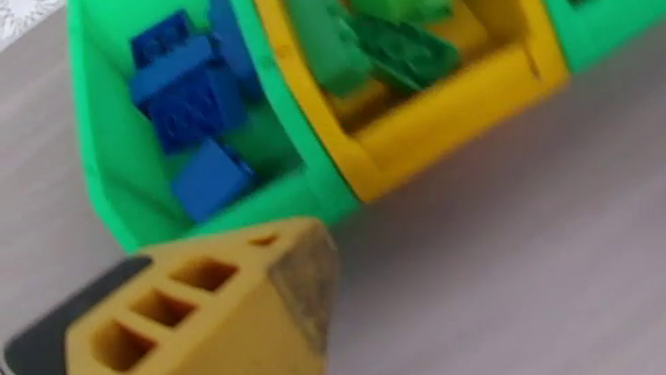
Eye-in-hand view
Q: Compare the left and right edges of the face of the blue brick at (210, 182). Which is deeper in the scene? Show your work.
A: Normal (right, down, forward): [-0.29, -0.28, -0.92]
Result: left
